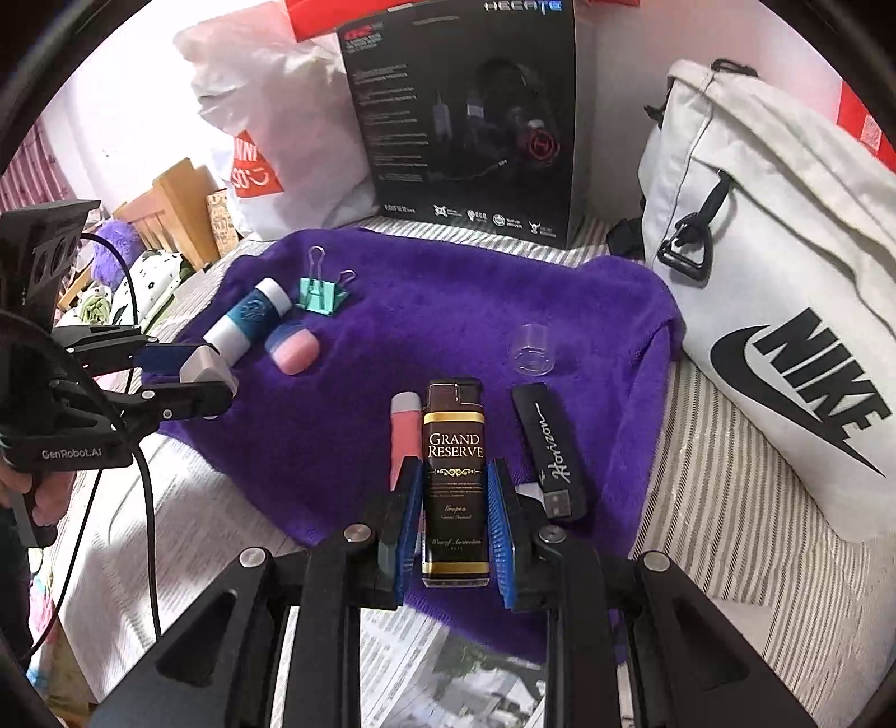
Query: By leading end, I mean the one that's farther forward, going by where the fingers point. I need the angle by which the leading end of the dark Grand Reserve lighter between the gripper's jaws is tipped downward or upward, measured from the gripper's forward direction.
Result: 47 degrees up
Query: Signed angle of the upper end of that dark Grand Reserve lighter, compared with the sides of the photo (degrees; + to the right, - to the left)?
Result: -2
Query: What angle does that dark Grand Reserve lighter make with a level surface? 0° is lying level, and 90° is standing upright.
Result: 8 degrees
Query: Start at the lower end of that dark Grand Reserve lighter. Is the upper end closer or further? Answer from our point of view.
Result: further
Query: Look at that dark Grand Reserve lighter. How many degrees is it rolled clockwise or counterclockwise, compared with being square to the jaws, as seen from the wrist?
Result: 2 degrees CCW
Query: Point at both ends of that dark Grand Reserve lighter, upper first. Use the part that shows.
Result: (452, 378) and (458, 587)
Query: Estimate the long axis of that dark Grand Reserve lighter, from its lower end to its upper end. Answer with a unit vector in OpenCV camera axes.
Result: [-0.01, -0.86, 0.51]
